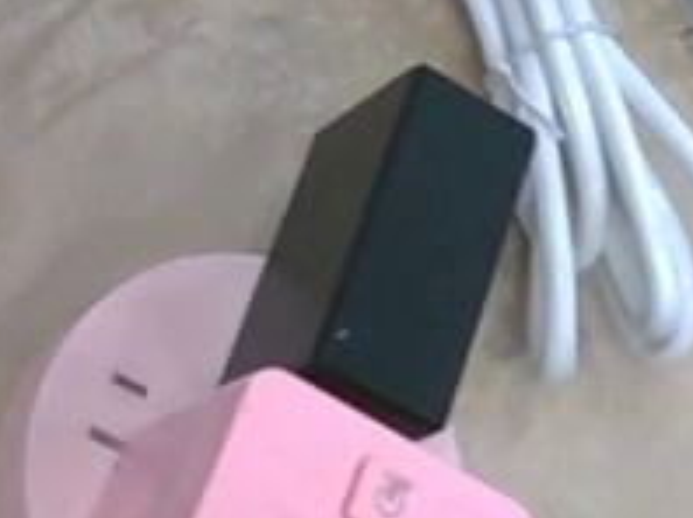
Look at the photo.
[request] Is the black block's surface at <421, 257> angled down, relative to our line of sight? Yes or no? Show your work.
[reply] Normal (right, down, forward): x=0.49, y=-0.31, z=-0.82
Result: No.
